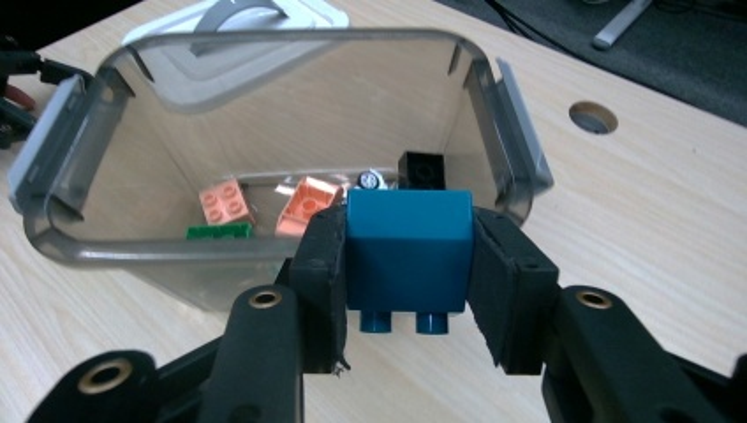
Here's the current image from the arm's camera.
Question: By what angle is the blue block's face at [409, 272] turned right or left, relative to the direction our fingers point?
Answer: 2 degrees left

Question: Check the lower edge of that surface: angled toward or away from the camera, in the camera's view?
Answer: away

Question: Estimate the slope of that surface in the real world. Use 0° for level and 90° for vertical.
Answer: 46 degrees

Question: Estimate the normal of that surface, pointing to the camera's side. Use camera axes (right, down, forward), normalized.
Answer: [-0.04, 0.23, -0.97]

